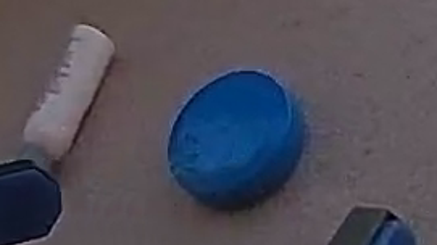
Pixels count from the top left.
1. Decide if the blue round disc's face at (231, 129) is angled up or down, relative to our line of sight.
up
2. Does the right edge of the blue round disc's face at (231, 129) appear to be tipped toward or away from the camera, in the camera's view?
toward the camera
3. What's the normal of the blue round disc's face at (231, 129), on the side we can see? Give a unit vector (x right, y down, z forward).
x=-0.49, y=-0.51, z=-0.70
